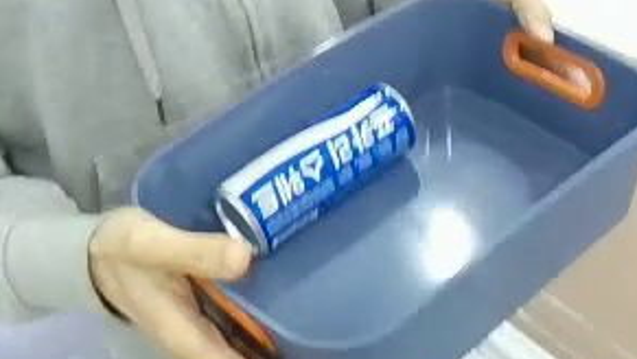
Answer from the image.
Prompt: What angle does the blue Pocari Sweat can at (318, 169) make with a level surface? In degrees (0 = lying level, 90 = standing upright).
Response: 3°

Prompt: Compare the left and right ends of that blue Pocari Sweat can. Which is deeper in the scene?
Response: the right end

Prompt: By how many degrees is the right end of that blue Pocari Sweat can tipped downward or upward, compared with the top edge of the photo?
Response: upward by 31°

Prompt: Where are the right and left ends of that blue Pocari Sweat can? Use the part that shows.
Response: (414, 114) and (225, 227)

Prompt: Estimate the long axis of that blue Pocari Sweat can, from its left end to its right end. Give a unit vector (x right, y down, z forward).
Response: x=0.79, y=-0.48, z=0.38

